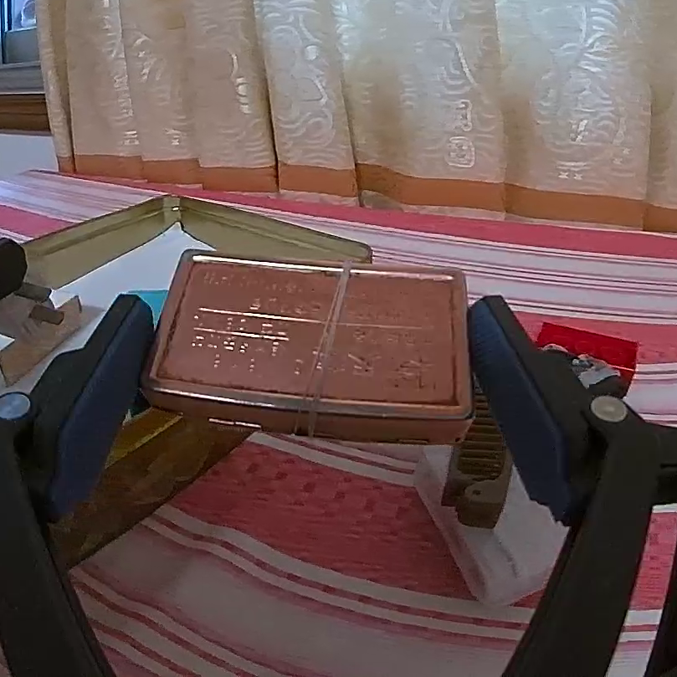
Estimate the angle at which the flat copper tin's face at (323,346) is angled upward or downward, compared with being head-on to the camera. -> 30° up.
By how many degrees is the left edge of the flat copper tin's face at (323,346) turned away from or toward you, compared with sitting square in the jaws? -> 2° away.
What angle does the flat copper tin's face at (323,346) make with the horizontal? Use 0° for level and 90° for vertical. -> 24°.
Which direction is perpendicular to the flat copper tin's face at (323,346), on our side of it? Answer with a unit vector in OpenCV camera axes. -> x=0.02, y=-0.52, z=-0.86
